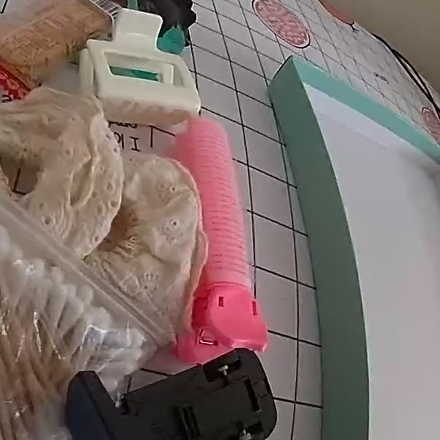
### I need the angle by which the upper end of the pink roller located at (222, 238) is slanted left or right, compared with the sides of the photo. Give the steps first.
Ends: upper (201, 116); lower (228, 361)
Result: 6 deg left.

